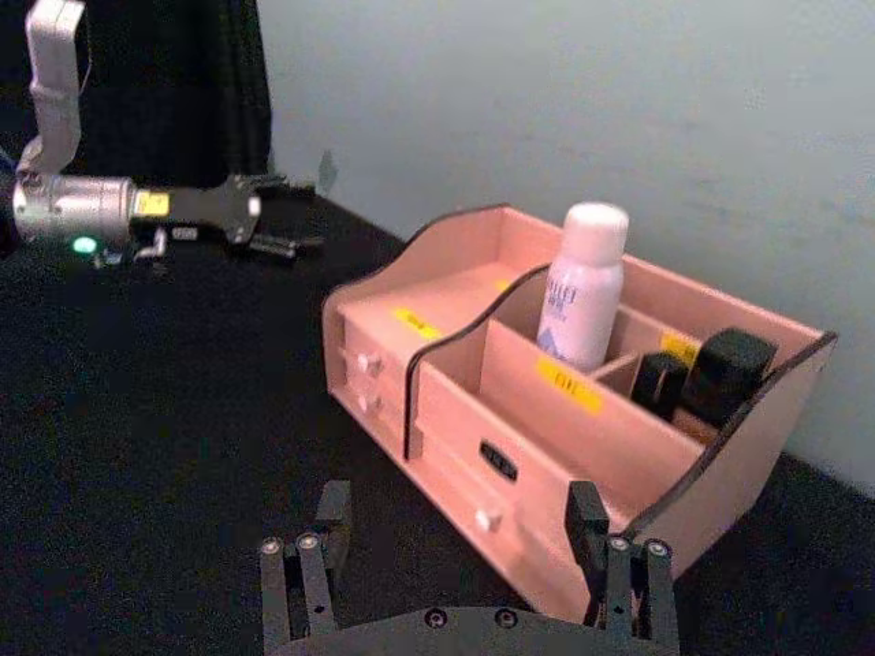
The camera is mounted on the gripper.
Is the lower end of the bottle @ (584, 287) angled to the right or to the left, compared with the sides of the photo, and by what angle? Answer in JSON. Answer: {"direction": "left", "degrees": 12}
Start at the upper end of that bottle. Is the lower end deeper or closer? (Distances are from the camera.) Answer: deeper
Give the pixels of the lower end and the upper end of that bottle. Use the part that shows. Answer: (566, 367) and (601, 203)
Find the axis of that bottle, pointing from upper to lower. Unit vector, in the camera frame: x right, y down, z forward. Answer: x=-0.08, y=0.89, z=0.44
